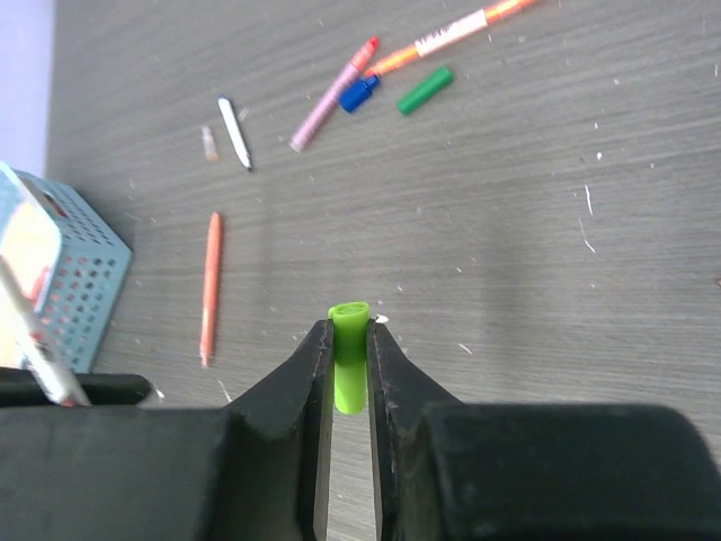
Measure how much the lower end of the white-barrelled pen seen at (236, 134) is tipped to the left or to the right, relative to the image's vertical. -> 20 degrees to the right
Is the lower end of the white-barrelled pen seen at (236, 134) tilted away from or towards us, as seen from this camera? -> towards us
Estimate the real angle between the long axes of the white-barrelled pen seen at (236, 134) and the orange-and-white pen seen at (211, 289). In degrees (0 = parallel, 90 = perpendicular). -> 31 degrees
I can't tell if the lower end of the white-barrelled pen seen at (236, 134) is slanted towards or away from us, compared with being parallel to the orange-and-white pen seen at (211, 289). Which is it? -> towards us
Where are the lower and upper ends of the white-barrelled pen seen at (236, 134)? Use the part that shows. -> (249, 170) and (222, 95)
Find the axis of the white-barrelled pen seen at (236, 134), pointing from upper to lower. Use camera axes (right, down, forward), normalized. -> (0.37, 0.88, -0.30)
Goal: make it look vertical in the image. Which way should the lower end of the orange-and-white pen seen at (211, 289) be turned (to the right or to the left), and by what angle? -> turn it 4 degrees to the right
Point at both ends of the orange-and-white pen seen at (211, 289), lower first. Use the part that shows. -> (205, 365) and (216, 213)
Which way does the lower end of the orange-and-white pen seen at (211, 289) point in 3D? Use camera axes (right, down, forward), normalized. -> (-0.07, 1.00, -0.03)
